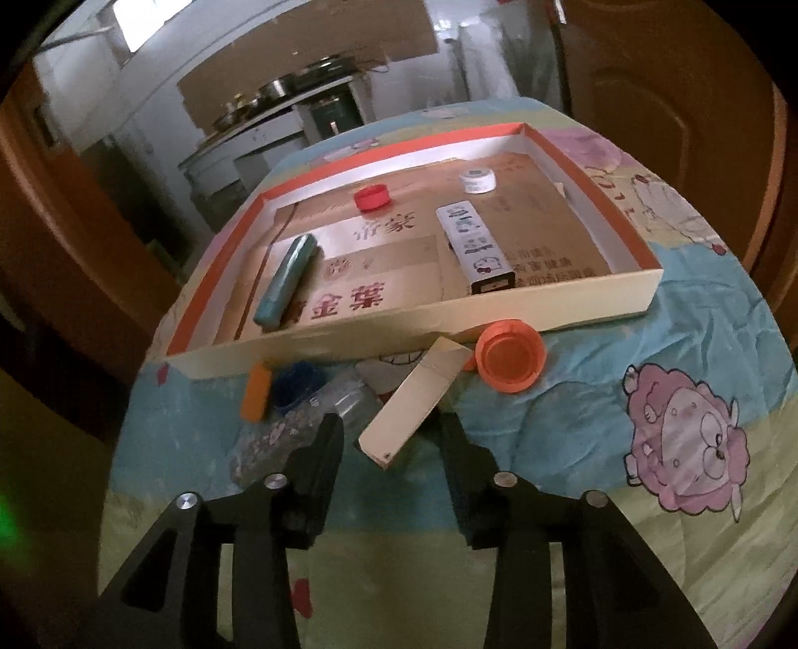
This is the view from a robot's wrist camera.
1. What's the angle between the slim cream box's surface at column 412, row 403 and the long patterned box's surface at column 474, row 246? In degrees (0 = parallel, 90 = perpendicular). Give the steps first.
Normal (right, down, forward): x=-0.04, y=-0.56, z=-0.83
Other normal: x=-0.29, y=-0.56, z=-0.77
Result: 15 degrees
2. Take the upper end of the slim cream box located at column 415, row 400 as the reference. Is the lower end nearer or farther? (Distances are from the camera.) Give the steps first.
Ends: lower column 369, row 458; upper column 459, row 341
Axis, upper to lower (right, down, forward): x=-0.60, y=0.68, z=-0.42
Result: nearer
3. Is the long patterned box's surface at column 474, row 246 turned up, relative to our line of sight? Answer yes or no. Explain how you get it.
Normal (right, down, forward): x=-0.29, y=-0.56, z=-0.77
Result: yes
